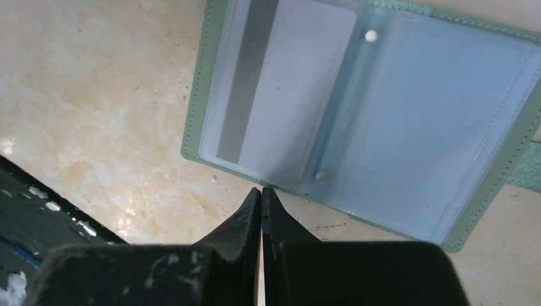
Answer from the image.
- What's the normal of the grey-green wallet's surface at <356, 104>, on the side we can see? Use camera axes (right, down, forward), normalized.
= x=-0.24, y=0.25, z=-0.94
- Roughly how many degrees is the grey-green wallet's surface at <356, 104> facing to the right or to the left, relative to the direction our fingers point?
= 17° to the left
